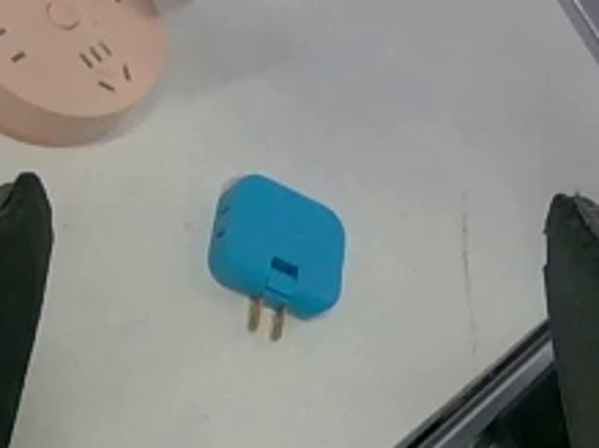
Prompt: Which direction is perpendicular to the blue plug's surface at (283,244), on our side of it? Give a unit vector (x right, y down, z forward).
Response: (0.57, -0.36, -0.74)

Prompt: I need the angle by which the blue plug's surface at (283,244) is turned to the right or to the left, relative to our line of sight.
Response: 36 degrees right

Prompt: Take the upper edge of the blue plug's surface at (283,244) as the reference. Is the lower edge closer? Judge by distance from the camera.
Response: Yes

